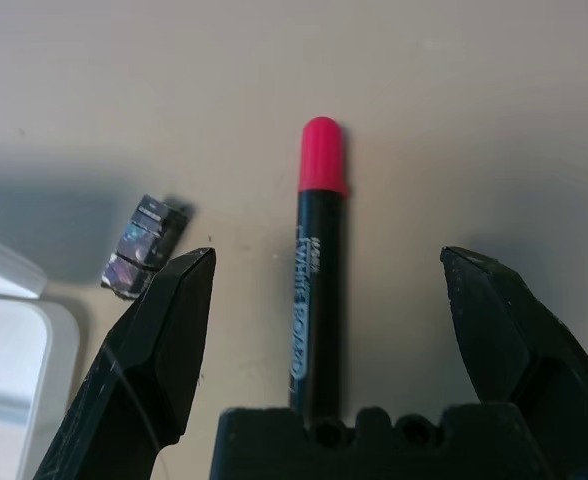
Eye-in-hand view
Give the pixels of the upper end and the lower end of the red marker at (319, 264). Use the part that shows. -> (325, 117) and (312, 417)
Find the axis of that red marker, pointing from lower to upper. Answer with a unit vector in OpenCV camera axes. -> x=0.06, y=-0.98, z=0.19
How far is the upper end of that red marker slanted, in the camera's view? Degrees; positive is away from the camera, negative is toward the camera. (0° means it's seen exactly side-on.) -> 9
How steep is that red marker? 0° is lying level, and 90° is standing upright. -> 2°
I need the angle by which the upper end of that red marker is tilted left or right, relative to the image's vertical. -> 3° right
